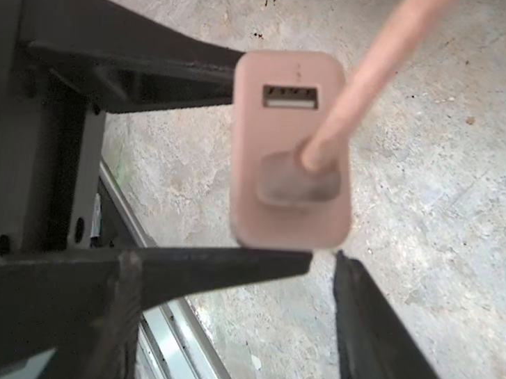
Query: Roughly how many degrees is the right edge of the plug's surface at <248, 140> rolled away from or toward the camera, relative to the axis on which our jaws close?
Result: 2° toward.
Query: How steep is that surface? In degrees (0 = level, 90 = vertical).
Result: 47°.
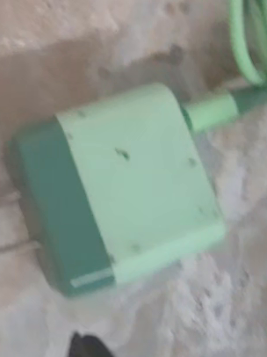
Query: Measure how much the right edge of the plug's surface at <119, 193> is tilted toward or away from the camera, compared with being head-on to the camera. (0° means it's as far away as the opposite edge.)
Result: 17° away.
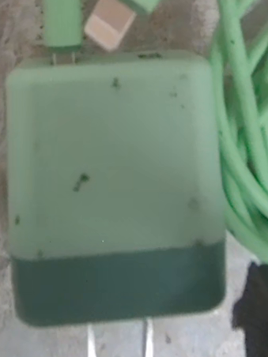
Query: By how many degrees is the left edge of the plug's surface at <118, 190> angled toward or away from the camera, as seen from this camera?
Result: 5° toward.
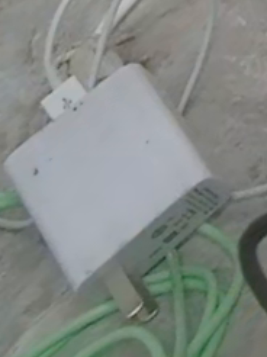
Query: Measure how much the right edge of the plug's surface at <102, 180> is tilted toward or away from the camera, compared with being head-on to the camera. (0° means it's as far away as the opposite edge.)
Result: 22° toward.
